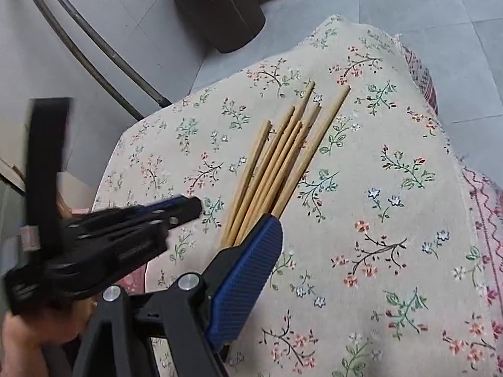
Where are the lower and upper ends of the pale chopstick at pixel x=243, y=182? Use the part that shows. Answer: x=221, y=246 and x=269, y=120
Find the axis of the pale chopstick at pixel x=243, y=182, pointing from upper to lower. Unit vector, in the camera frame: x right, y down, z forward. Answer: [-0.36, 0.92, -0.17]
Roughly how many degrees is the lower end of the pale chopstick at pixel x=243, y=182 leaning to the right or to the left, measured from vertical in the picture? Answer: 21 degrees left
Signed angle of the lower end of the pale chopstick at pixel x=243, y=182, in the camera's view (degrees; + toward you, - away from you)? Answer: 11
